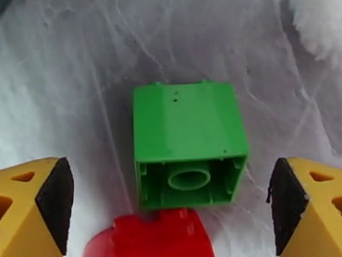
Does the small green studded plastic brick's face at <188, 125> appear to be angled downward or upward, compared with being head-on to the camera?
Up

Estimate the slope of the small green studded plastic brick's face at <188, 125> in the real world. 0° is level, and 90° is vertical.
47°

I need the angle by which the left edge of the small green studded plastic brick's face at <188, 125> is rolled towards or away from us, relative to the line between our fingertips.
4° away

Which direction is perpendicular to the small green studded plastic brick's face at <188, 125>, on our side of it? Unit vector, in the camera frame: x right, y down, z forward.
[-0.07, -0.61, -0.79]

